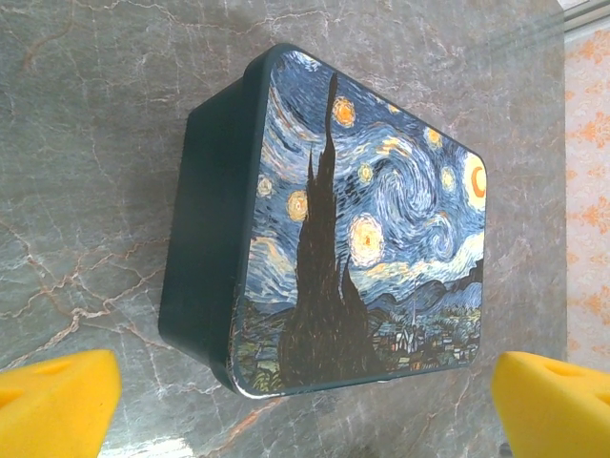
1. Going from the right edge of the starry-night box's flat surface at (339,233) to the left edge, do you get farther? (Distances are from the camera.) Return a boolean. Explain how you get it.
Normal (right, down, forward): x=0.64, y=-0.03, z=-0.77
Result: false
